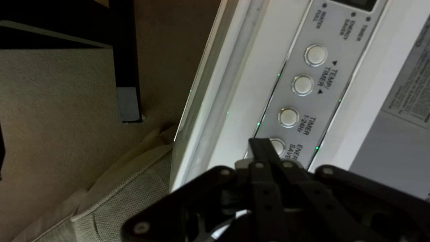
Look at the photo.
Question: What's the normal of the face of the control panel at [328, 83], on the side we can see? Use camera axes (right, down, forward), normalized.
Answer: [-0.24, 0.12, -0.96]

